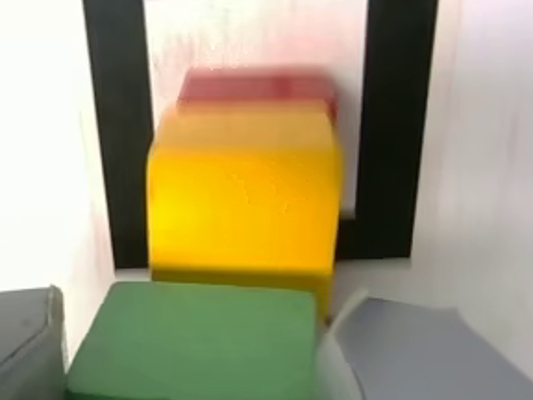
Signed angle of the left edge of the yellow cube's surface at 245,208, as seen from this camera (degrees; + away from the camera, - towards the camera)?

1

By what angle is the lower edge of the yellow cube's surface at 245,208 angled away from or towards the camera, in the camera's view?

away from the camera by 17°

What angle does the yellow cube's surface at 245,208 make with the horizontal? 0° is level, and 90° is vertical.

4°

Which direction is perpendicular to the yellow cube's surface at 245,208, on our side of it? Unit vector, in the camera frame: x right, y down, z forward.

[0.00, 0.28, -0.96]

